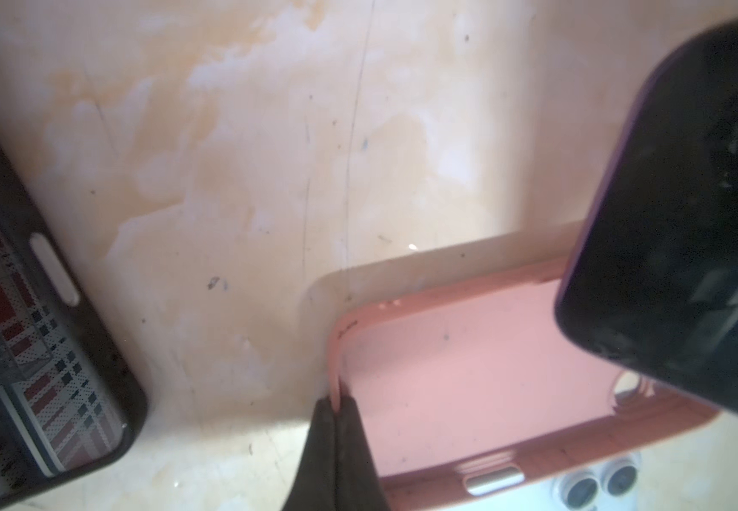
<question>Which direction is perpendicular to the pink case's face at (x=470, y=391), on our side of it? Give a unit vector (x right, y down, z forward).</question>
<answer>x=0.24, y=0.25, z=-0.94</answer>
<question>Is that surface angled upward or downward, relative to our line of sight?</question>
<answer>down</answer>
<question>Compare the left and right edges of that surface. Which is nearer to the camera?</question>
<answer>left</answer>
